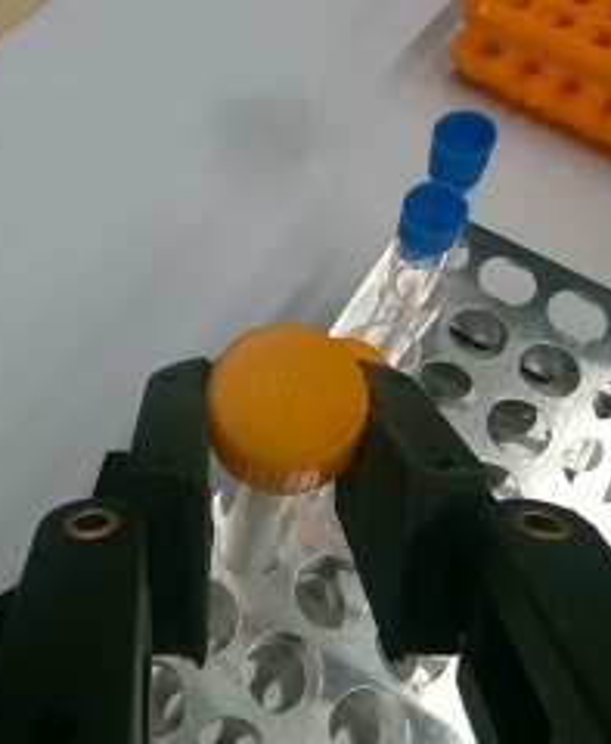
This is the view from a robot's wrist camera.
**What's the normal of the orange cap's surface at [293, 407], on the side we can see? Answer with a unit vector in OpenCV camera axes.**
[0.10, -0.44, -0.89]

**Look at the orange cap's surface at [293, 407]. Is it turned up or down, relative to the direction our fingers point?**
up

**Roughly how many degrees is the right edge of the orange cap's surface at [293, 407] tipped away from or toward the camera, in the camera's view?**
5 deg away from the camera

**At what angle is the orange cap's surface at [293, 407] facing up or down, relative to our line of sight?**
23 deg up

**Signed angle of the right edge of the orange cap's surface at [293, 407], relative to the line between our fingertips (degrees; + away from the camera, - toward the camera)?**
-1

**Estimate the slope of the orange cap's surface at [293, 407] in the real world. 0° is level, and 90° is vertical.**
2 deg

